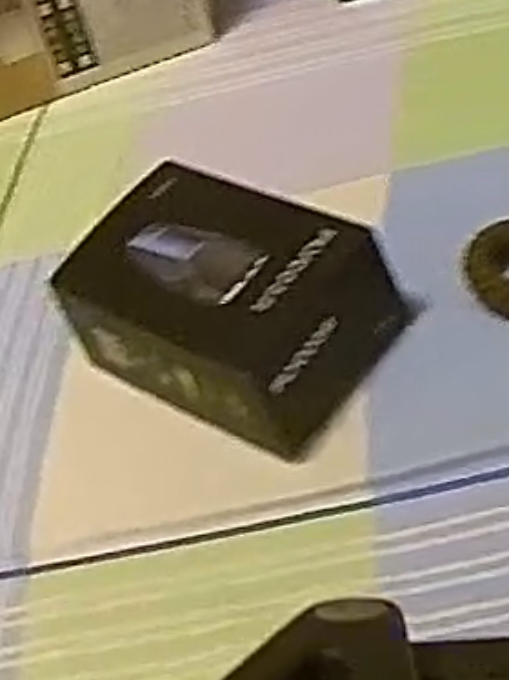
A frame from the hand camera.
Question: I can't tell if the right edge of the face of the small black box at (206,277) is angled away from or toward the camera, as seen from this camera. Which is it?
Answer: toward the camera

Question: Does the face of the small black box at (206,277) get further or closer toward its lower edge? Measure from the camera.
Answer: closer

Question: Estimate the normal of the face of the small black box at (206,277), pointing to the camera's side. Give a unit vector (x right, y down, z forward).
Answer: (-0.36, -0.69, -0.63)

